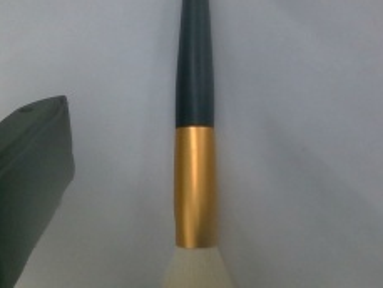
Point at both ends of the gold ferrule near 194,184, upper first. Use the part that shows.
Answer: 193,126 and 196,247
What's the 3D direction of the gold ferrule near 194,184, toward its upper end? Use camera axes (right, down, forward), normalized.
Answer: (-0.02, -0.99, 0.13)
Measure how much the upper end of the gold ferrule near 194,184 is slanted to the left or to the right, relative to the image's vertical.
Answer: left by 1 degree
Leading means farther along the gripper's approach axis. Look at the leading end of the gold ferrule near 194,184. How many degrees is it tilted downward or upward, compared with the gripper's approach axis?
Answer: up by 56 degrees
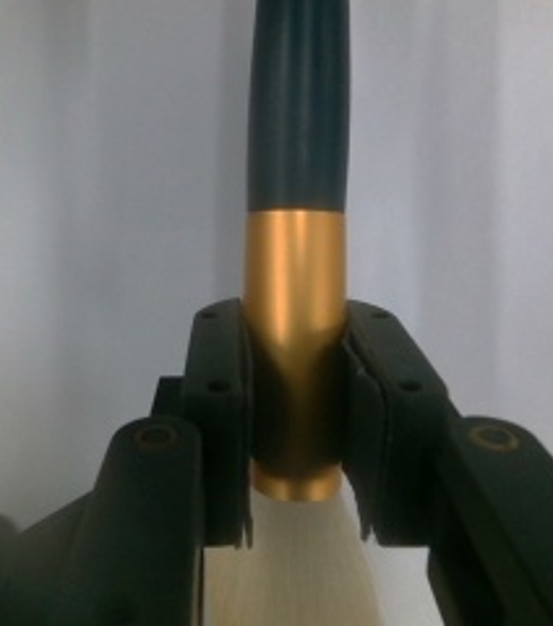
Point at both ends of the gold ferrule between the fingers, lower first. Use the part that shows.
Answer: 300,499 and 294,210
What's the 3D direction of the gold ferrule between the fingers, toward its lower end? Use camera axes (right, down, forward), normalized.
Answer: (0.03, 0.95, 0.30)
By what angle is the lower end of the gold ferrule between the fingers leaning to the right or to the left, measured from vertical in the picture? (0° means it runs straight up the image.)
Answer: right by 1 degree
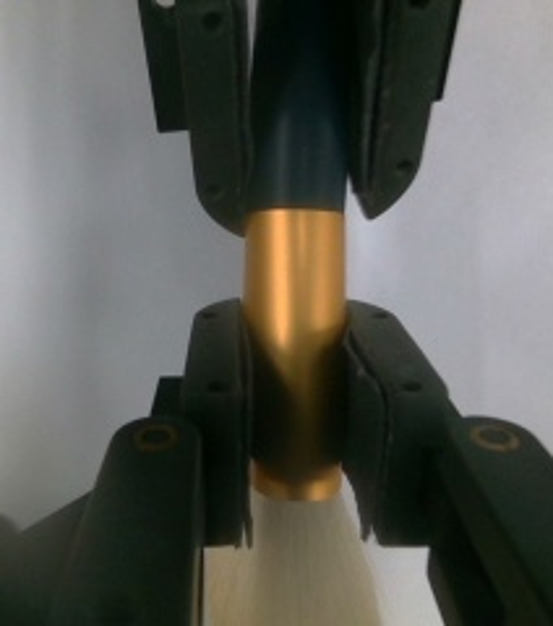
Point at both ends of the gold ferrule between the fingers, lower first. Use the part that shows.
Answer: 298,499 and 293,210
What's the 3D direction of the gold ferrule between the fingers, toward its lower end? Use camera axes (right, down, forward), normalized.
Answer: (0.02, 0.99, 0.11)
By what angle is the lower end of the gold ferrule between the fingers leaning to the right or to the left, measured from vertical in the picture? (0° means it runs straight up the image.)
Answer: right by 1 degree
